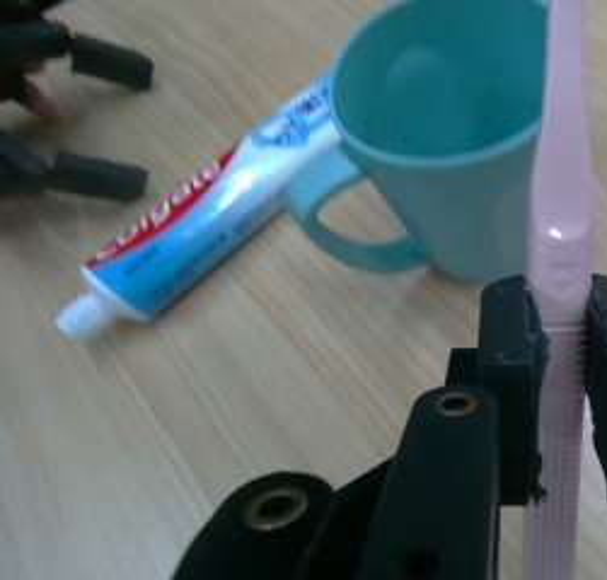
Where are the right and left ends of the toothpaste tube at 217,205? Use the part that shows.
342,92 and 71,337
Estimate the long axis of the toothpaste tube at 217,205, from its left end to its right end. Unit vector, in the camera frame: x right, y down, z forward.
[0.66, -0.74, 0.10]
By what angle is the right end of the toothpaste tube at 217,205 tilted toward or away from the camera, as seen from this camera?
7° away
